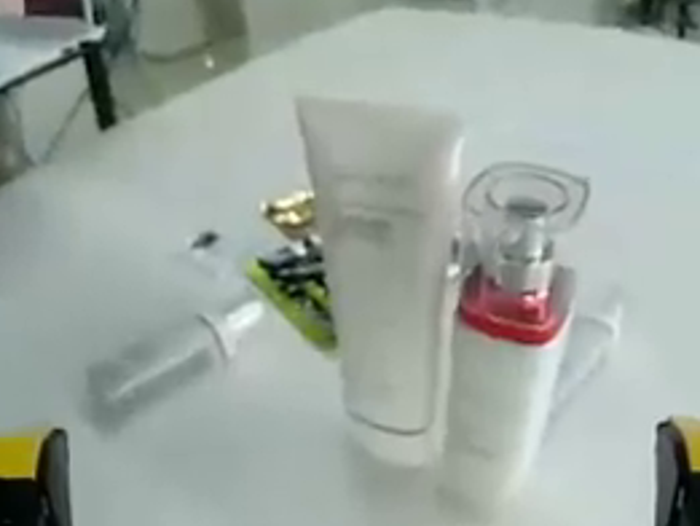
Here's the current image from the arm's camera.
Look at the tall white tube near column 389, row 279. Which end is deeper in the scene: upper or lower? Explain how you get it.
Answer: Ends: upper column 380, row 91; lower column 396, row 467
Axis, lower to upper (right, down, forward): x=-0.07, y=-0.84, z=-0.54
Result: The lower end.
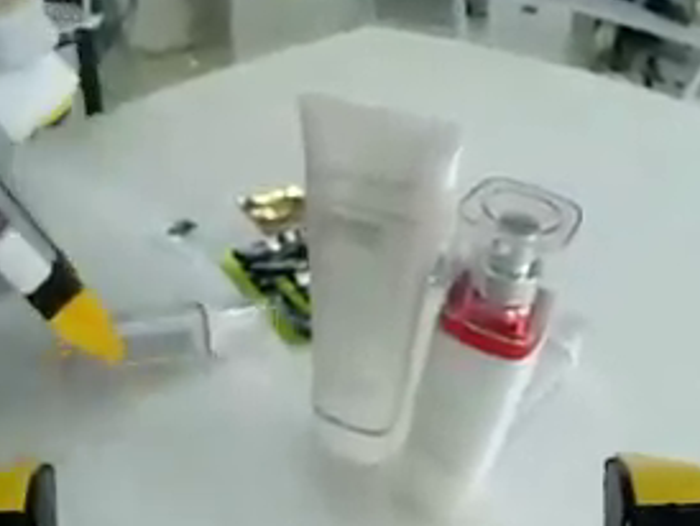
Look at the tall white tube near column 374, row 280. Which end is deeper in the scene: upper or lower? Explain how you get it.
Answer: Ends: upper column 386, row 98; lower column 357, row 462
Axis, lower to upper (right, down, forward): x=0.04, y=-0.85, z=-0.53
Result: The lower end.
